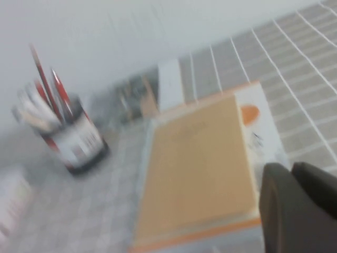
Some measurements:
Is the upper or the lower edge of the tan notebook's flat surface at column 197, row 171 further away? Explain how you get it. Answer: Normal (right, down, forward): (-0.46, -0.74, -0.49)
Result: upper
